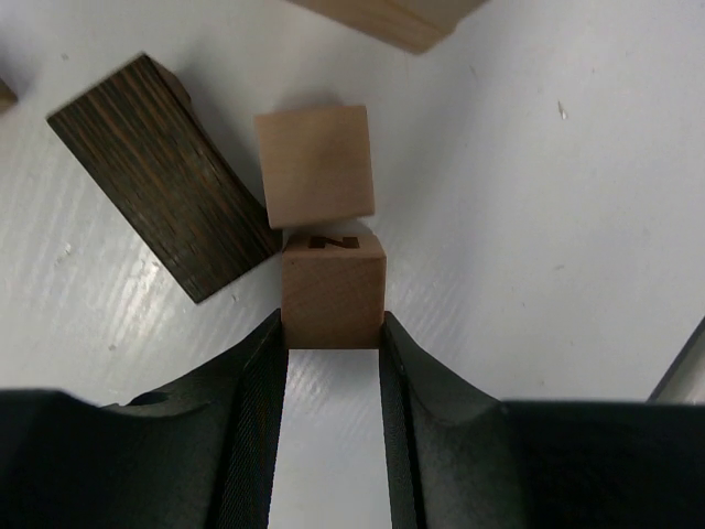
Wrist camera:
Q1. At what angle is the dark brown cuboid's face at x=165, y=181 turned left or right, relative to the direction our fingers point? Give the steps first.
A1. Normal (right, down, forward): x=0.15, y=0.25, z=-0.96
Fingers: x=0.01, y=-0.77, z=0.64
Result: Right by 11 degrees

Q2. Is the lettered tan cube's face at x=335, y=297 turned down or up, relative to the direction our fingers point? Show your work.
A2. Normal (right, down, forward): x=0.07, y=0.25, z=-0.97
Fingers: x=0.01, y=-0.77, z=0.64
Result: Up

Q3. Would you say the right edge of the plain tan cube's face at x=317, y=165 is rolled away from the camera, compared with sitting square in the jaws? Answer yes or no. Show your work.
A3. Normal (right, down, forward): x=0.15, y=0.26, z=-0.95
Line between the fingertips: x=1.00, y=0.01, z=0.00
Result: Yes

